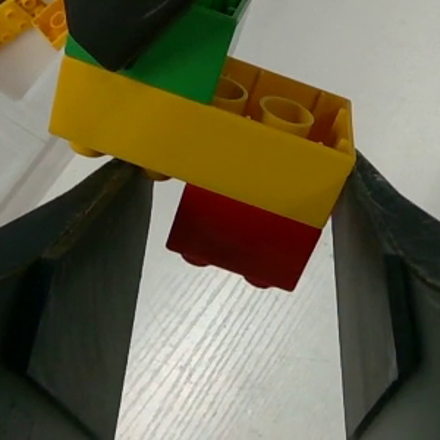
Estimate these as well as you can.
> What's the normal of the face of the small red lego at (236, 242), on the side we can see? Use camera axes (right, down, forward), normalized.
(-0.21, 0.51, -0.83)
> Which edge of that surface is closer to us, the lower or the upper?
The upper edge
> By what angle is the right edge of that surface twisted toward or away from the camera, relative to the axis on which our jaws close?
8 deg toward the camera
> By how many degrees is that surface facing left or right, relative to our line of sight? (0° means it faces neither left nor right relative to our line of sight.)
12 deg left
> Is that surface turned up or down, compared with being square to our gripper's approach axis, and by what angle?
31 deg up
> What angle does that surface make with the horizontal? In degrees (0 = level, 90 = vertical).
41 deg
